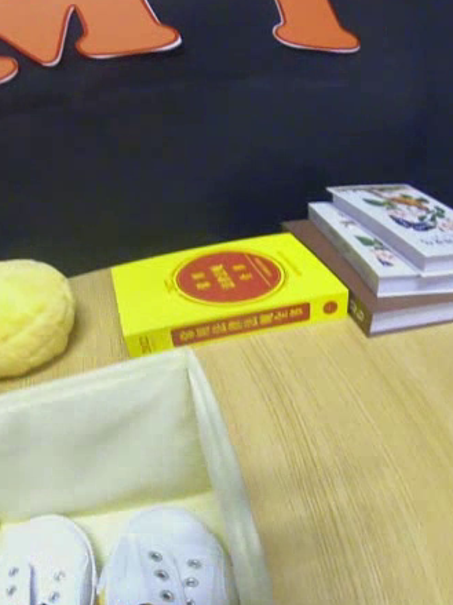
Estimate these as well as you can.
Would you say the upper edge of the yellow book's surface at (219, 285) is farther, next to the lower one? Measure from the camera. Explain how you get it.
Normal (right, down, forward): [-0.08, -0.82, -0.57]
Result: Yes
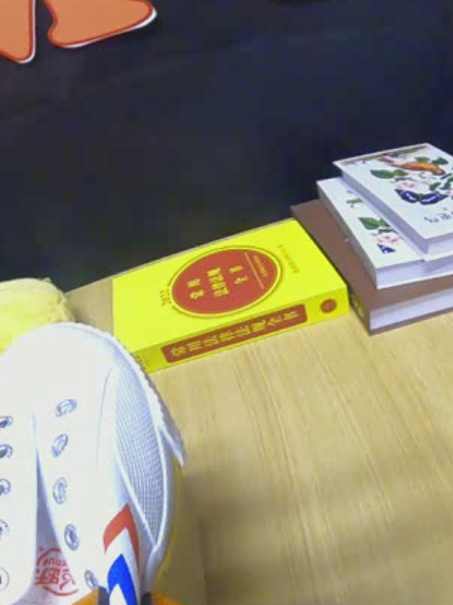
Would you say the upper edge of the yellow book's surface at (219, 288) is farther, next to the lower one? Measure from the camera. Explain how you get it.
Normal (right, down, forward): [-0.25, -0.76, -0.60]
Result: Yes
